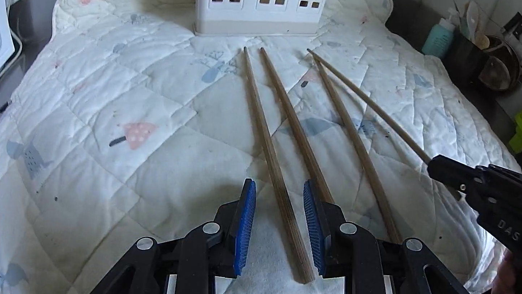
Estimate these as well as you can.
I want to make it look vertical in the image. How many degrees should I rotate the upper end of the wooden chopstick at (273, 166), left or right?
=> turn it right by 16°
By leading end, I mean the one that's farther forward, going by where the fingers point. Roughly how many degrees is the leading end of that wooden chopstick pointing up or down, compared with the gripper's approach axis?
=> up by 34°
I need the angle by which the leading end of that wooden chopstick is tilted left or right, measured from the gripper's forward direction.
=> left by 17°
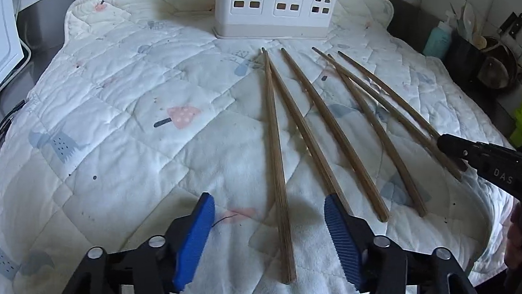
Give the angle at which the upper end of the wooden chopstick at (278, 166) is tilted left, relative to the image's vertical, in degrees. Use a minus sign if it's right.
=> 6
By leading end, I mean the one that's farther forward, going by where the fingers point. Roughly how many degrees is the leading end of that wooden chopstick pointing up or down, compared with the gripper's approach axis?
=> up by 32°
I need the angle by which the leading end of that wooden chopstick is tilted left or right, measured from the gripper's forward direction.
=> left by 4°
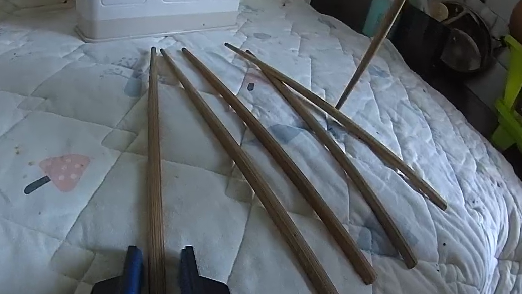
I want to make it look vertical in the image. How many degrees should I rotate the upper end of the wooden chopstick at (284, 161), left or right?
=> turn it right by 39°
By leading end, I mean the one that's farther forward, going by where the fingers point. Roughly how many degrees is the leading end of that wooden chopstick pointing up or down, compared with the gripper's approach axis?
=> up by 34°
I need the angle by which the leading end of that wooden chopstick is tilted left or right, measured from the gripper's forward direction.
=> left by 24°
